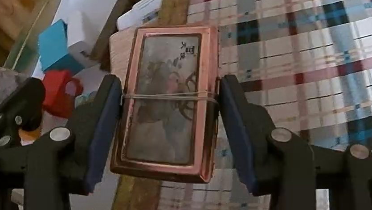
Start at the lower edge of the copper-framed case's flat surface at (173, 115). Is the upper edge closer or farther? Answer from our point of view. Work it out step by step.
Normal (right, down, forward): (-0.06, -0.31, -0.95)
Result: Farther
